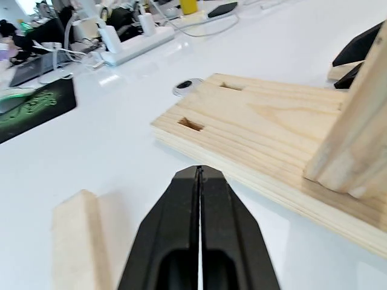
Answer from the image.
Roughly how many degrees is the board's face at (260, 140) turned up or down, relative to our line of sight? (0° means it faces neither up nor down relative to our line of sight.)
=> 46 degrees up
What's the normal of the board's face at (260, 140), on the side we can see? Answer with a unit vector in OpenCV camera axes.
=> [-0.23, -0.71, -0.67]
